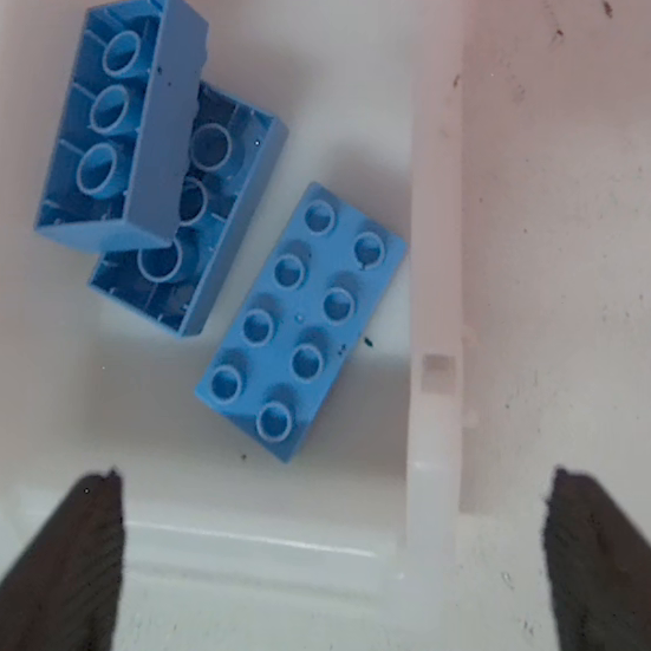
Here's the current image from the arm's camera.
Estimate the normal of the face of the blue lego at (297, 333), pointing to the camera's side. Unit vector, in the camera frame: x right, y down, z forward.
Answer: (-0.14, -0.01, -0.99)
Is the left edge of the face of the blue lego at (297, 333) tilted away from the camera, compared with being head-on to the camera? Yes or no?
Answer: Yes.
